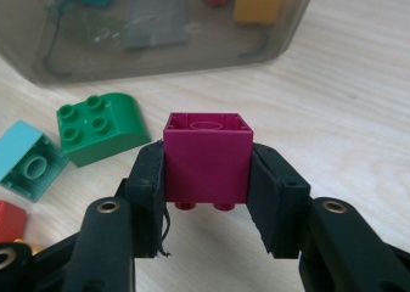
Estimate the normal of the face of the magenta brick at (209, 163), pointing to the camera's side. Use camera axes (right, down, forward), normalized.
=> x=0.05, y=0.29, z=-0.96
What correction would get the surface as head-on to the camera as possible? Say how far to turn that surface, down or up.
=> Turn it 21 degrees up.
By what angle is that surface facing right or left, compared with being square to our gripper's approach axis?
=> 2 degrees left.
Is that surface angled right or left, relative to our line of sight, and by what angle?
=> 4 degrees right.
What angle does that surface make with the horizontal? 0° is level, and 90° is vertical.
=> 46 degrees.
